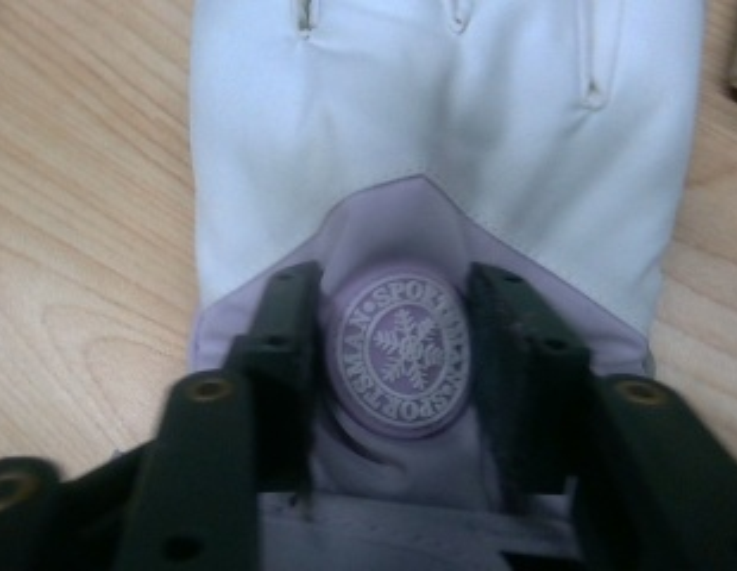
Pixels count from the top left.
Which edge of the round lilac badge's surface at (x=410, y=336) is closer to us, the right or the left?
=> left
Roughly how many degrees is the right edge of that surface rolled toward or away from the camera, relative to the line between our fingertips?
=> 5 degrees away
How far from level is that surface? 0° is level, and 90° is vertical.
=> 11 degrees
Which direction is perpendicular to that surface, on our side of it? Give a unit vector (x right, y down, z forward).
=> [0.15, -0.14, -0.98]
